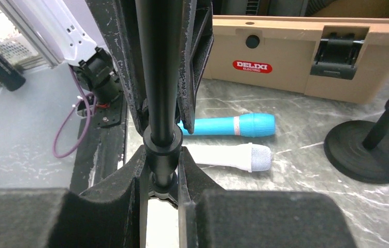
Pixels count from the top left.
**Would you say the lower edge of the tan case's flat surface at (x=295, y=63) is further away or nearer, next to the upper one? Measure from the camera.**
Further away.

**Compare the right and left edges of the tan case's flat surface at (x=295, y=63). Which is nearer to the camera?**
Right.

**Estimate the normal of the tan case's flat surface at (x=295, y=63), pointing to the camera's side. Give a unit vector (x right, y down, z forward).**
(-0.42, 0.84, -0.34)

